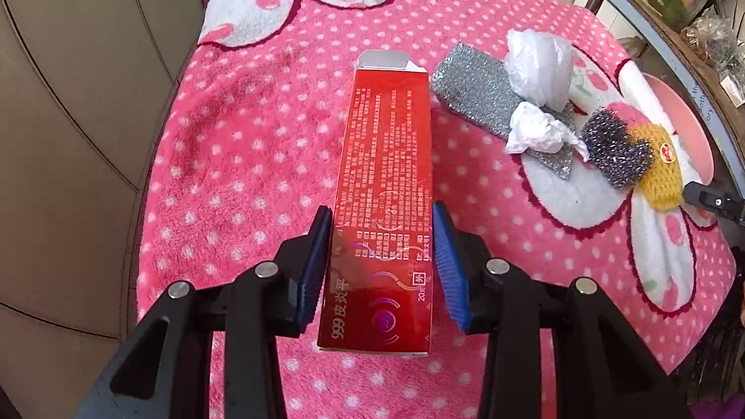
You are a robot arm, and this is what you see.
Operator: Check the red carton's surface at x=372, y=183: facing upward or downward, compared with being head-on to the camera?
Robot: Up.
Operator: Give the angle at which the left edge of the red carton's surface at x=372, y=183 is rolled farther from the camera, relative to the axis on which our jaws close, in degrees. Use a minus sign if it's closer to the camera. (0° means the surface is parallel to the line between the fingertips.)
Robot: -1
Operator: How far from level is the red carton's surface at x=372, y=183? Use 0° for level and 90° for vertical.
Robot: 5°.
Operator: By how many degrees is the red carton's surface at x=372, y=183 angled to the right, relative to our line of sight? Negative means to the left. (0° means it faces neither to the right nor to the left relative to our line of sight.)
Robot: 0
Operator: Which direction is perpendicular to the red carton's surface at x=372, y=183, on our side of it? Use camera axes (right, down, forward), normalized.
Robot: (0.00, -0.37, -0.93)
